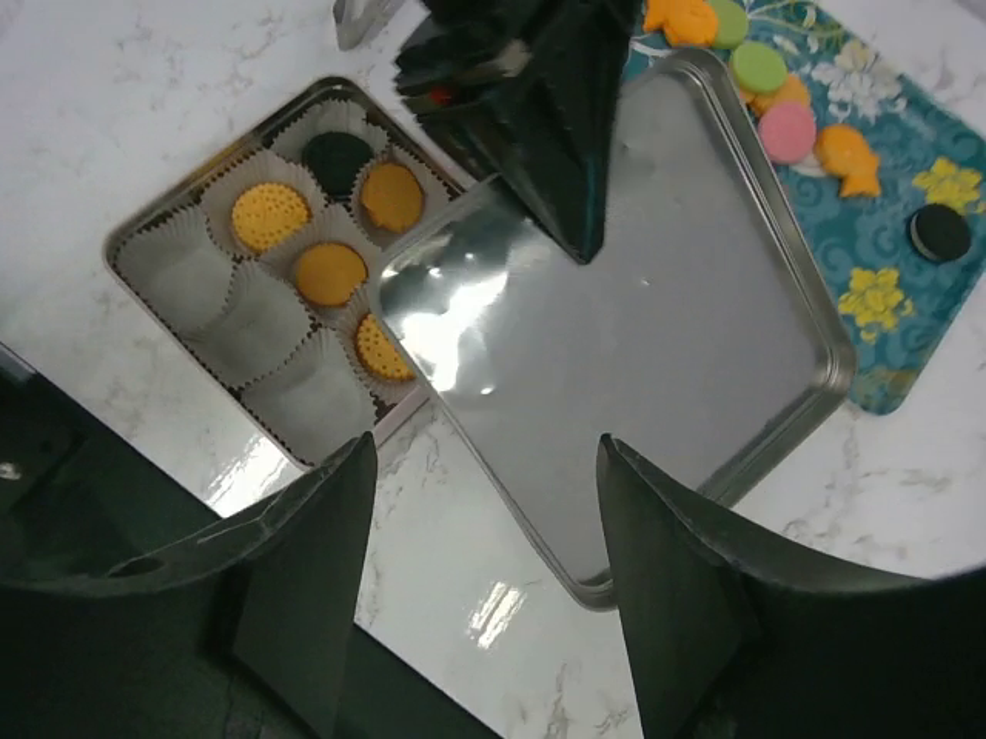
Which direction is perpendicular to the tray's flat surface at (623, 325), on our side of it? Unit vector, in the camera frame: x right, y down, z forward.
(0.37, 0.10, -0.92)
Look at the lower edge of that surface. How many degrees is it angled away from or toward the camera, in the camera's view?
away by 3 degrees
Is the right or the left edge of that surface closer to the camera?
left
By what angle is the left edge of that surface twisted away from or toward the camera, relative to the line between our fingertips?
toward by 21 degrees
